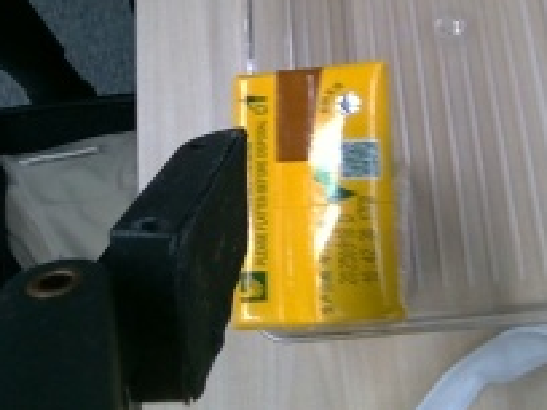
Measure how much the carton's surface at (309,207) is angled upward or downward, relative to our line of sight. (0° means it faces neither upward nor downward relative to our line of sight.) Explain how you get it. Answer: Normal (right, down, forward): x=-0.21, y=-0.13, z=-0.97
Result: 7° upward.
